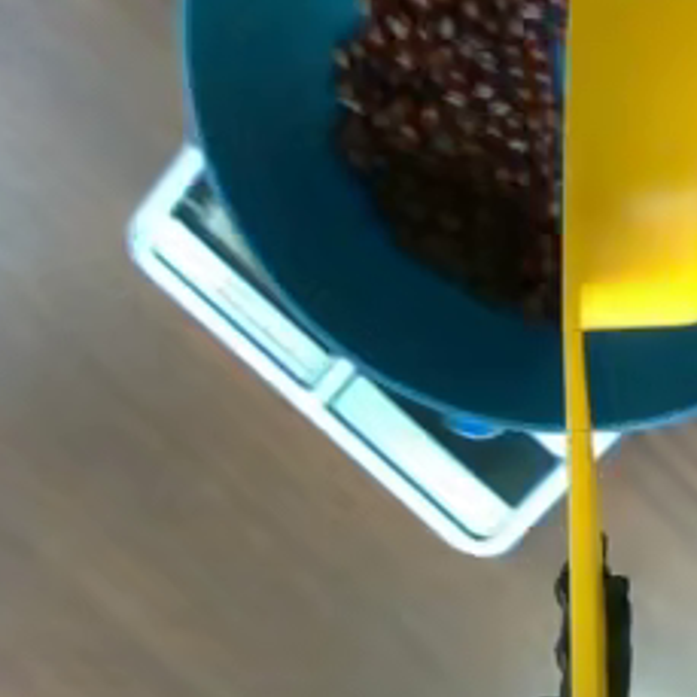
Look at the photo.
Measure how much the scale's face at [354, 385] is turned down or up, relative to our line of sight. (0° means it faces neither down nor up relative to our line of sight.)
15° down.
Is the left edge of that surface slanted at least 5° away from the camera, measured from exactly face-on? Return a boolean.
True
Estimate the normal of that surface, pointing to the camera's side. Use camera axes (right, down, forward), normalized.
[-0.36, 0.21, -0.91]
